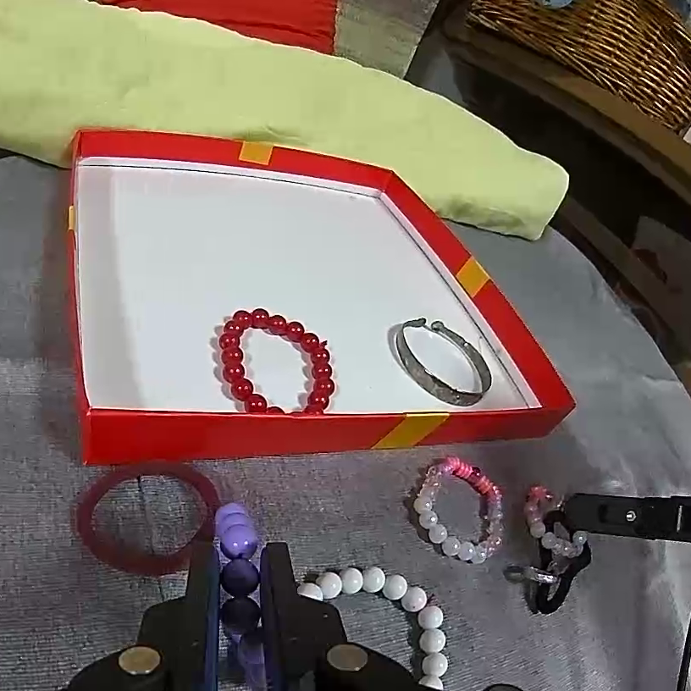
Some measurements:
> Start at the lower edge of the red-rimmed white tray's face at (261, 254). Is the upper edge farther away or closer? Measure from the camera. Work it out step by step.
Normal (right, down, forward): (0.39, -0.71, -0.58)
Result: Farther away.
